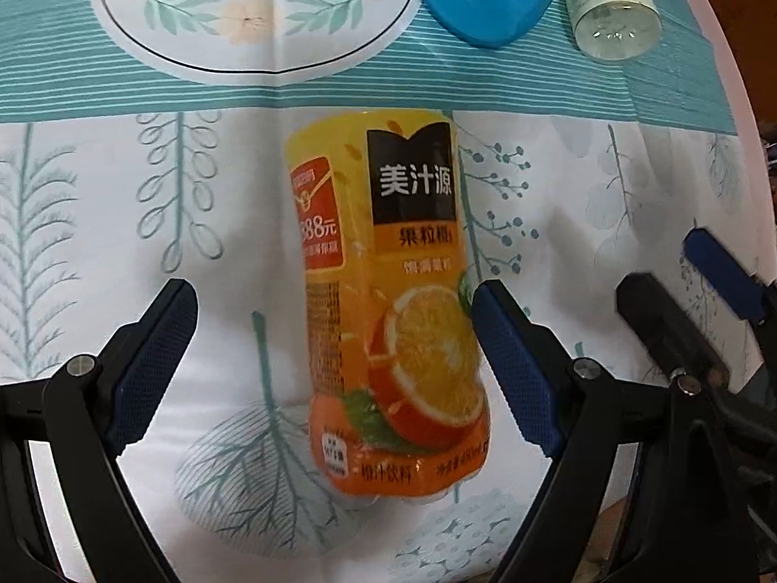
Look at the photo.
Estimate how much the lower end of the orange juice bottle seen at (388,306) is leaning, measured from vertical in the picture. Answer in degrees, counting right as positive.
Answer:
5
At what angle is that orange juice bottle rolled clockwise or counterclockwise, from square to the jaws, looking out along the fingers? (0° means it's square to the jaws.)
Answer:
Counterclockwise by 6°
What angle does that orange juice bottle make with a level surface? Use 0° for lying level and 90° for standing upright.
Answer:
1°
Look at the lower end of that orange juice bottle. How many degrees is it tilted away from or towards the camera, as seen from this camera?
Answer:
Away from the camera by 6°
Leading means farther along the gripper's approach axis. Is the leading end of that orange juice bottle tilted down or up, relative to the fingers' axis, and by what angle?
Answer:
Up by 61°
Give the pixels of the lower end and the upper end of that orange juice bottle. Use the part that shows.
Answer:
(400,498) and (366,110)
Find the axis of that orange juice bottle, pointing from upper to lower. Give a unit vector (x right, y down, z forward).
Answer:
x=0.10, y=0.99, z=0.05
